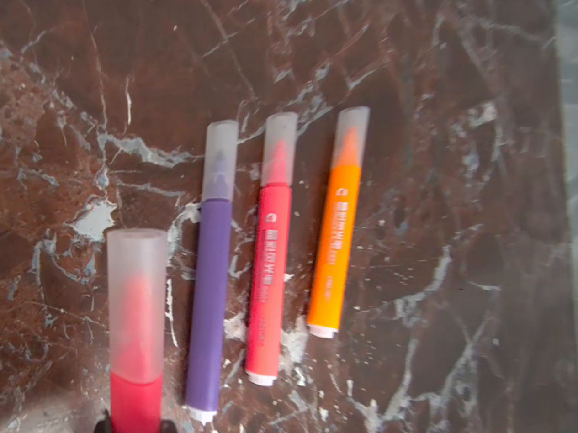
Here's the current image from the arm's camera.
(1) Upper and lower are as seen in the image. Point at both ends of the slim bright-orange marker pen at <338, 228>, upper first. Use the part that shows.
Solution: <356, 107> and <321, 337>
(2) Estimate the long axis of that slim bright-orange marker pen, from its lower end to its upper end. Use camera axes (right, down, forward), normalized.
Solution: [0.13, -0.94, 0.31]
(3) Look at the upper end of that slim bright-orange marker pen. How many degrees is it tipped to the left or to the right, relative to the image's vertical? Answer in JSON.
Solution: {"direction": "right", "degrees": 8}
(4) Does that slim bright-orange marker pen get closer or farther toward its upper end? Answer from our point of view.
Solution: Farther.
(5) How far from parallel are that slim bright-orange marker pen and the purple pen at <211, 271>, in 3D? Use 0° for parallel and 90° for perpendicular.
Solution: 8°.
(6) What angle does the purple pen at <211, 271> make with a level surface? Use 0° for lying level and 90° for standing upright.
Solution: 1°.
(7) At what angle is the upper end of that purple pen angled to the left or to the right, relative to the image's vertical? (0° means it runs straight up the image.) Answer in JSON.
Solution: {"direction": "right", "degrees": 4}
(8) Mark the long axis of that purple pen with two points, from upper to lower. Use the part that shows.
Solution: <223, 120> and <200, 421>
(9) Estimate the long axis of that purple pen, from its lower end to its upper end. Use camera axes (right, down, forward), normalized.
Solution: [0.03, -0.98, 0.21]
